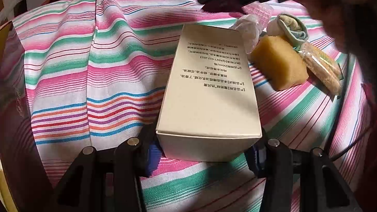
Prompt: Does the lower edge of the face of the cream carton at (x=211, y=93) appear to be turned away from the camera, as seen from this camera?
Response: nope

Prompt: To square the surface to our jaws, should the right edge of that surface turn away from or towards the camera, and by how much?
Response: turn it 7 degrees towards the camera

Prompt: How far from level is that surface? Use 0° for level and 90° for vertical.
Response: 4 degrees

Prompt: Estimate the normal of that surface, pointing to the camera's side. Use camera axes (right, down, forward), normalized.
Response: [0.07, -0.52, -0.85]

